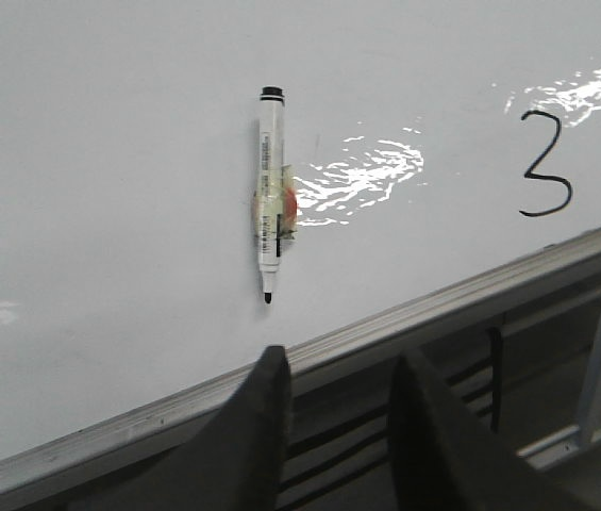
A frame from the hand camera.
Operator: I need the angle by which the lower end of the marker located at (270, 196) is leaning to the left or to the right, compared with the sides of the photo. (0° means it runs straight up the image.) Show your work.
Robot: Ends: lower (267, 302); upper (272, 86)
Result: 1° to the left.
